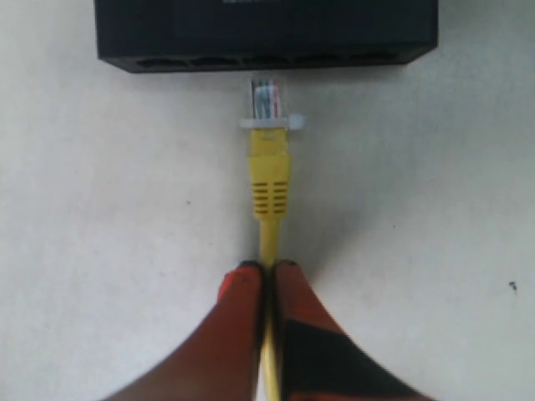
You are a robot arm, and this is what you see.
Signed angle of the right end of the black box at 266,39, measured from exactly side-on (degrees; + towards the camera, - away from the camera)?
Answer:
3
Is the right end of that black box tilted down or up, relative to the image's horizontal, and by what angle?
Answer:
Up by 1 degree.
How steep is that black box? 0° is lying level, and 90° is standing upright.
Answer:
1 degree.
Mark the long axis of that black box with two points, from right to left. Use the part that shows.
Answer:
438,36 and 96,41
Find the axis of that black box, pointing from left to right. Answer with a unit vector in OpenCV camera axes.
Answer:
x=1.00, y=0.00, z=-0.04
